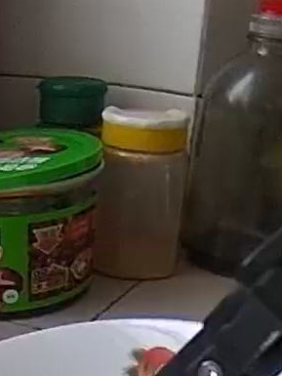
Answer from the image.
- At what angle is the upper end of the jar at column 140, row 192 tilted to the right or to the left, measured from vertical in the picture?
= to the right by 3 degrees
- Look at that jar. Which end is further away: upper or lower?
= the lower end
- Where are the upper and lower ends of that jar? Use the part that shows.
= column 145, row 106 and column 135, row 279
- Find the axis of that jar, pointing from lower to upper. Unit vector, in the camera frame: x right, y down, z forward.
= [0.05, -0.98, -0.19]
